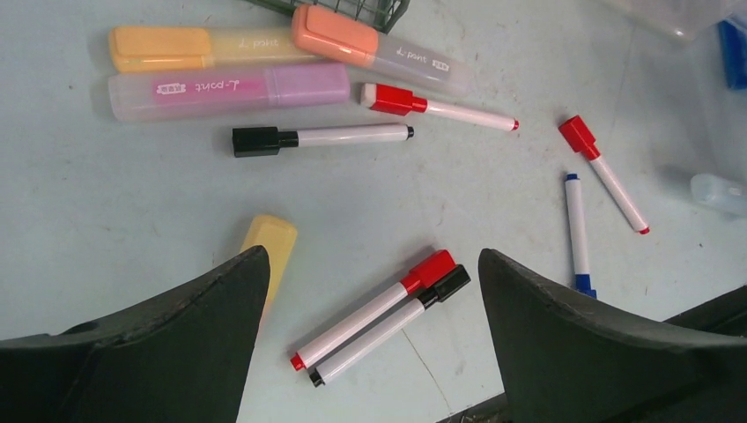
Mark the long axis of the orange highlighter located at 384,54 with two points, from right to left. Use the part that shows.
472,85 and 292,21
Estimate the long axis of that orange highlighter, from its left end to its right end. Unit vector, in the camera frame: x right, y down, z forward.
x=0.86, y=0.09, z=0.50
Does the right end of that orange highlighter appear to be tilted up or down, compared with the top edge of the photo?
Down.
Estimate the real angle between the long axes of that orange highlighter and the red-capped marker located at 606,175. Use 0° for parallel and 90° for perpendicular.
49 deg.
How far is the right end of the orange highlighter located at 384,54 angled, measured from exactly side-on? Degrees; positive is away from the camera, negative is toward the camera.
29
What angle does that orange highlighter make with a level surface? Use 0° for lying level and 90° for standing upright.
12 deg.
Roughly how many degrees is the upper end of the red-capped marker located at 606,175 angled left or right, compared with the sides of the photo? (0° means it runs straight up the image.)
Left by 34 deg.
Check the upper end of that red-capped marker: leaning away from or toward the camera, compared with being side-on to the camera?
Toward.
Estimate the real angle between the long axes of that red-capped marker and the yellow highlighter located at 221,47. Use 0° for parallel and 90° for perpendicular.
63 deg.
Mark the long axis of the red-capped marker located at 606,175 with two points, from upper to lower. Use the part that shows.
568,120 and 646,233
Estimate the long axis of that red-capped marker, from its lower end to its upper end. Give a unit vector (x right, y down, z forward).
x=-0.62, y=-0.77, z=-0.12
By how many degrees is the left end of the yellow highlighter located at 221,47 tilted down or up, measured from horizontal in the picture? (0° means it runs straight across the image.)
Down by 2 deg.
